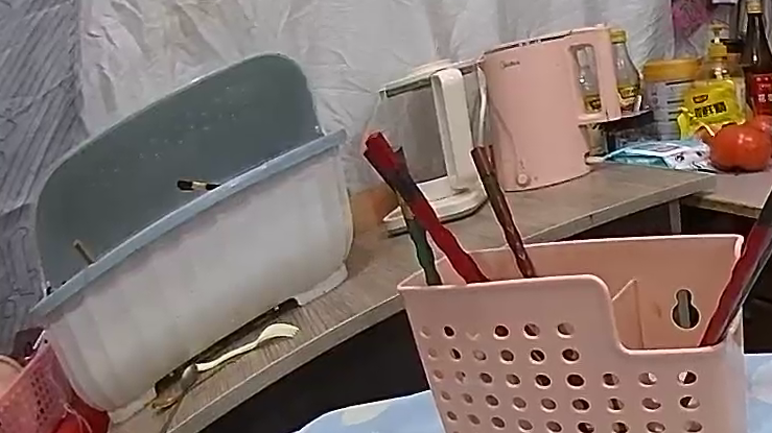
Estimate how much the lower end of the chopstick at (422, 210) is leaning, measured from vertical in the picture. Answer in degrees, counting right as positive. 37
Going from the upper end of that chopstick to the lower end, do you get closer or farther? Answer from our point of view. farther
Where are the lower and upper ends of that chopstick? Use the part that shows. (480, 285) and (366, 136)
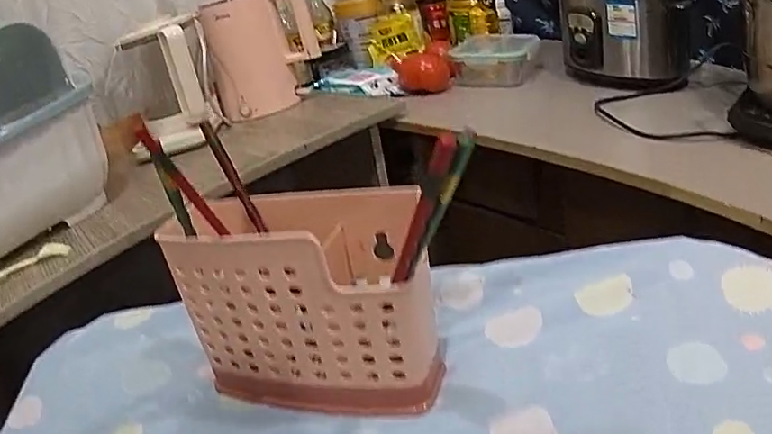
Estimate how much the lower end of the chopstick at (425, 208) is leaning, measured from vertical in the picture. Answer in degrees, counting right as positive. -20
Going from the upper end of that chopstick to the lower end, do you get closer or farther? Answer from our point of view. farther
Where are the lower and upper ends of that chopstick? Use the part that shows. (397, 283) and (452, 133)
